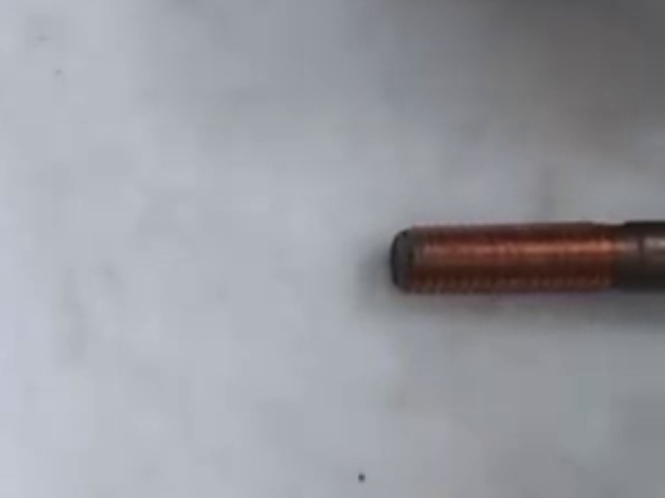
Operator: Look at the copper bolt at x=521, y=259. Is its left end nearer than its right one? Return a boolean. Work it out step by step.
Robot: Ends: left x=391, y=263; right x=664, y=255
Axis, right to left (right, down, forward): (-0.98, 0.02, -0.21)
Result: True
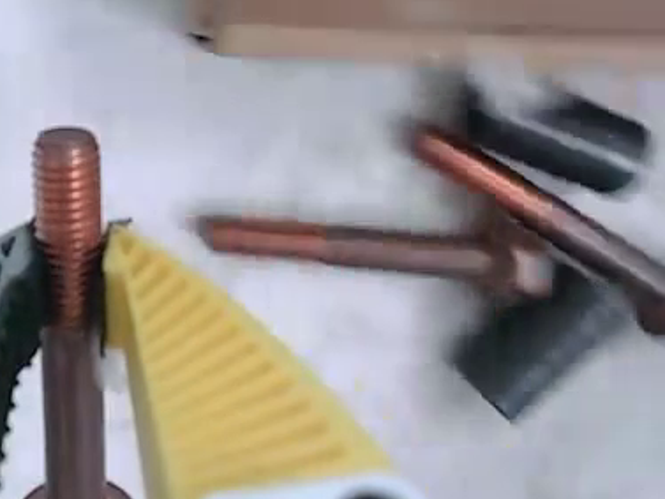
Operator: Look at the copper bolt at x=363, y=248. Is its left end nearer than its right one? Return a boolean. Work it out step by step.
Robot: Ends: left x=199, y=230; right x=551, y=268
Axis, right to left (right, down, forward): (-0.96, -0.08, -0.29)
Result: True
